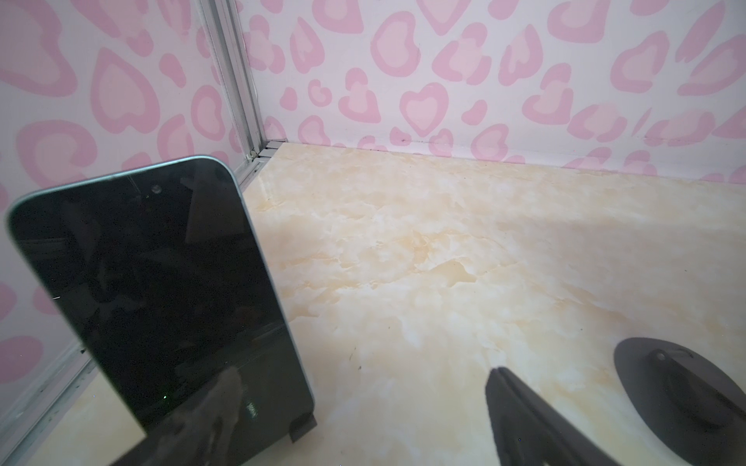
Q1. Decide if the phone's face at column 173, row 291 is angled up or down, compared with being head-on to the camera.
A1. down

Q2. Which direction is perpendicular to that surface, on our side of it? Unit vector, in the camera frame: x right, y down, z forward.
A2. (0.49, 0.24, -0.84)

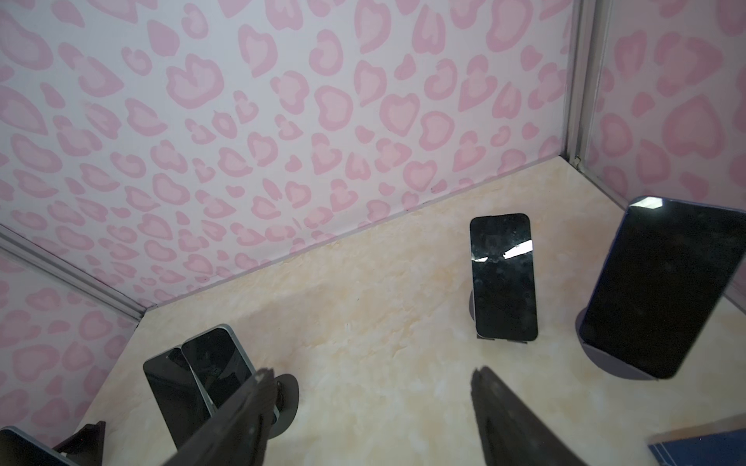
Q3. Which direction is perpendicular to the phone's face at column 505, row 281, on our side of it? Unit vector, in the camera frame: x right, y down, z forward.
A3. (-0.42, -0.01, -0.91)

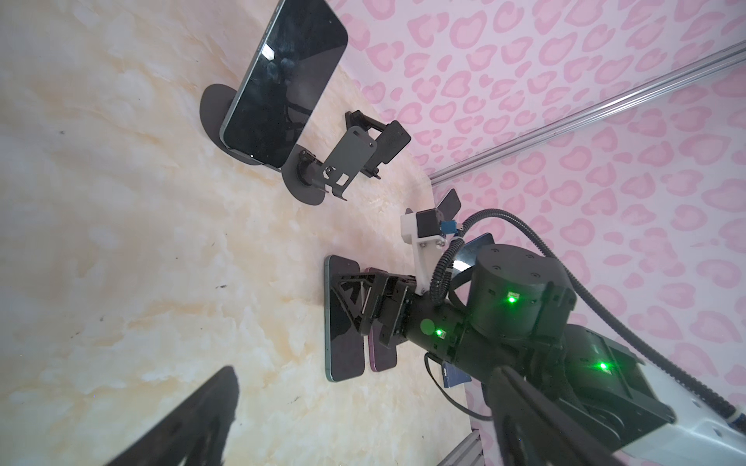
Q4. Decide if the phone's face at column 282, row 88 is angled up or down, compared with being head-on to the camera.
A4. down

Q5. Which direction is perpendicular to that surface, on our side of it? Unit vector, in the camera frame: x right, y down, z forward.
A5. (0.66, 0.55, -0.51)

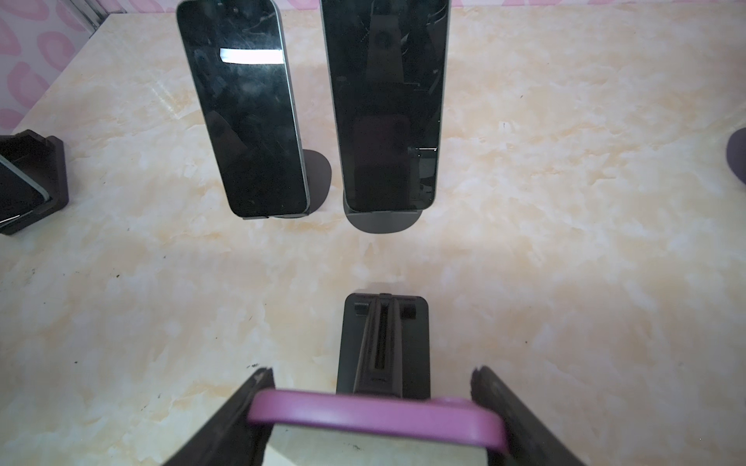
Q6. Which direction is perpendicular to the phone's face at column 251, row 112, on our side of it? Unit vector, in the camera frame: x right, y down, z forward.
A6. (-0.01, 0.43, -0.91)

